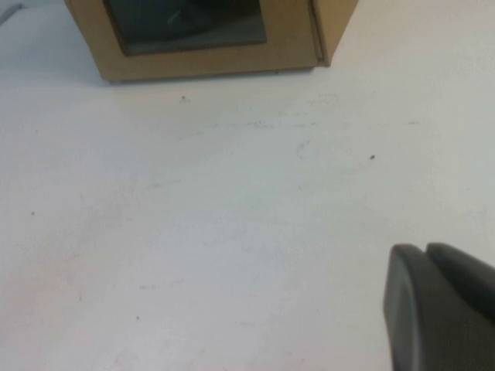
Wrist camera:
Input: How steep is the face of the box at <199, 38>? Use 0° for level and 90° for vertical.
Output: 89°.
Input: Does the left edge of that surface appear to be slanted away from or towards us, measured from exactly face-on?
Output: Away.
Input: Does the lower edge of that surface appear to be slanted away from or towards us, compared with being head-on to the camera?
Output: Away.
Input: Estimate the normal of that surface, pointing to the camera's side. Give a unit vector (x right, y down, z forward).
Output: (-0.31, 0.68, -0.67)
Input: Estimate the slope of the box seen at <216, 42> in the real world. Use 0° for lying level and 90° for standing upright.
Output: 4°.
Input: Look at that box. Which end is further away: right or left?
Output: Left.
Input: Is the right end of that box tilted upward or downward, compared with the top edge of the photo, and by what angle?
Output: 2° up.
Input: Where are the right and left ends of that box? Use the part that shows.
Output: <355, 36> and <72, 46>
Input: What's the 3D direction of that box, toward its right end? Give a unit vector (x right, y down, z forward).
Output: (0.93, 0.08, -0.35)
